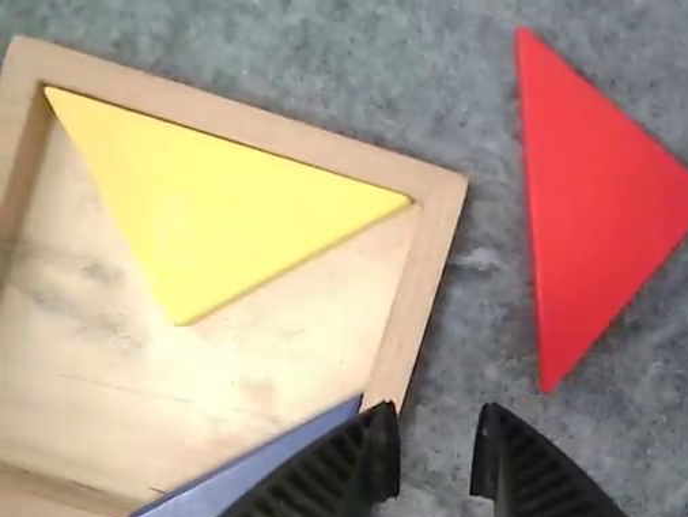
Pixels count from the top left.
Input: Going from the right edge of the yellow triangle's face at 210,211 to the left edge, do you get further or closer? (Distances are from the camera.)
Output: further
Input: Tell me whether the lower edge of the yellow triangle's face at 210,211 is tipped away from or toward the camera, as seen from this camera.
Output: toward
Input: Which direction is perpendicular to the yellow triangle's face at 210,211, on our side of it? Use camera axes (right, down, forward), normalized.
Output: [-0.14, -0.09, -0.99]
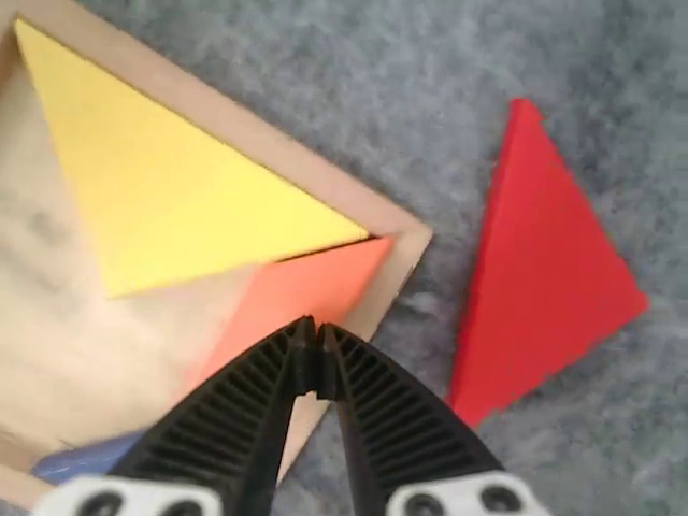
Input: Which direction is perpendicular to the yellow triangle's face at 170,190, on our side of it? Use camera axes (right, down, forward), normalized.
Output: [0.08, 0.14, -0.99]
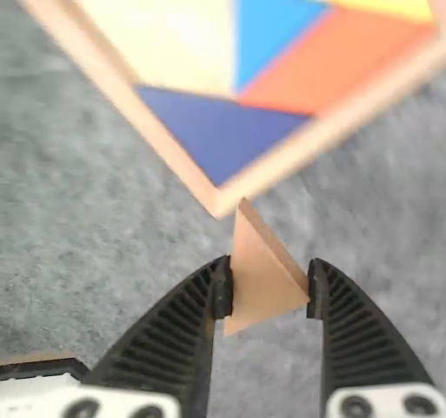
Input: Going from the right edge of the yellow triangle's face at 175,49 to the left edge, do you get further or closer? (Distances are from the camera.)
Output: further
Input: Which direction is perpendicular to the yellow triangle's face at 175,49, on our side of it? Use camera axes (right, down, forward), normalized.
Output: [-0.11, 0.42, -0.90]
